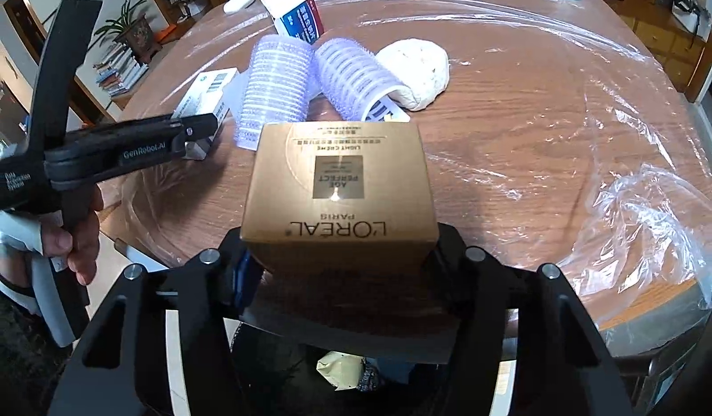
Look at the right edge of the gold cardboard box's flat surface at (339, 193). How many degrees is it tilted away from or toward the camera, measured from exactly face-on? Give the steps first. Normal (right, down, forward): x=0.00, y=-0.38, z=-0.92
Result: 3° toward the camera
